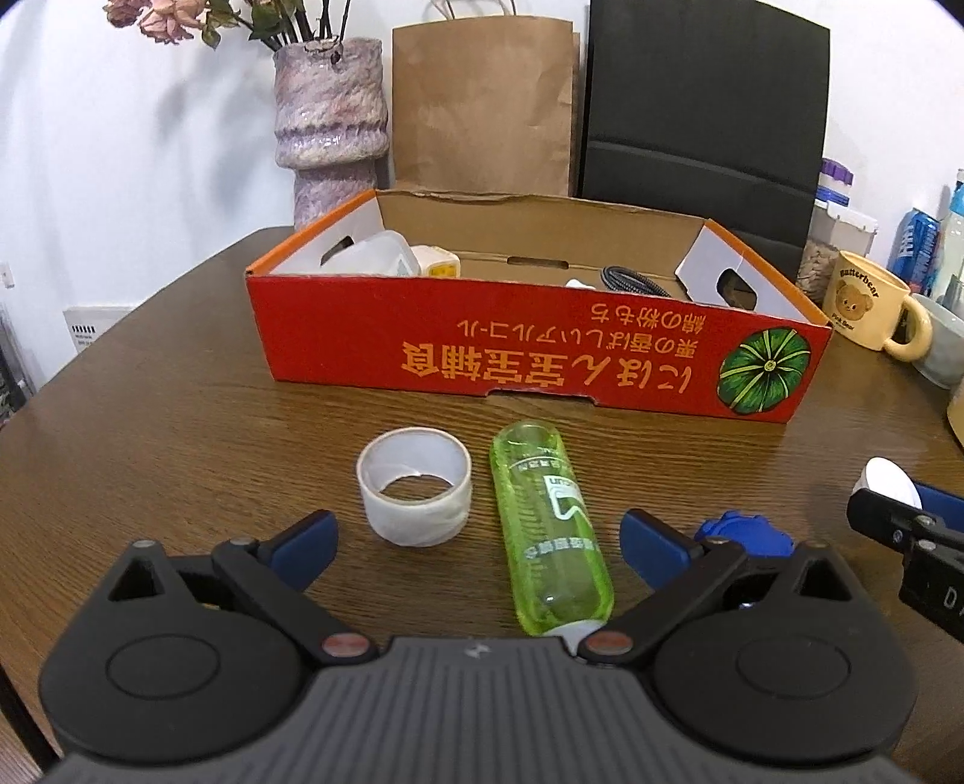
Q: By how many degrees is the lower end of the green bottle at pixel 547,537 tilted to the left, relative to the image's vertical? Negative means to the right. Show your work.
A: Ends: lower 578,650; upper 514,423
Result: -16
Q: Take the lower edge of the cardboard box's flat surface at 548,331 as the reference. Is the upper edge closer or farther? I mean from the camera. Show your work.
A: Normal (right, down, forward): [-0.10, 0.63, -0.77]
Result: Closer
